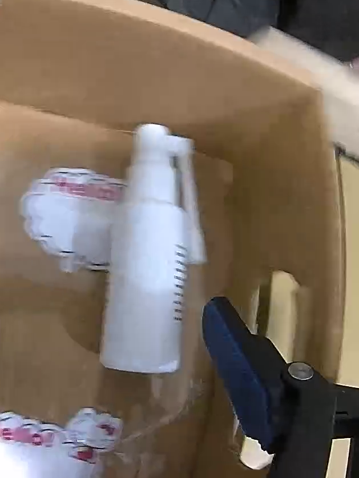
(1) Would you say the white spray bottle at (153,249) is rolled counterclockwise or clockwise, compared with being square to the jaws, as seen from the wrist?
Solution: Clockwise
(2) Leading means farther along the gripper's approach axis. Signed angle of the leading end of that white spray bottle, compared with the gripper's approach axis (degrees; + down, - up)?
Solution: -55
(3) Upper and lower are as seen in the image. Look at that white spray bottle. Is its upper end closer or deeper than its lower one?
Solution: Deeper
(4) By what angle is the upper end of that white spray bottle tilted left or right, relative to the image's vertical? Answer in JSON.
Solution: {"direction": "right", "degrees": 8}
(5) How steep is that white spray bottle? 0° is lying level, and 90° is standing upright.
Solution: 2 deg
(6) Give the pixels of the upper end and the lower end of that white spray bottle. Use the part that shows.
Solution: (168,125) and (134,372)
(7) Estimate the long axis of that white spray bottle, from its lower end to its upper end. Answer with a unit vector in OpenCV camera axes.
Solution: (0.10, -0.95, 0.29)
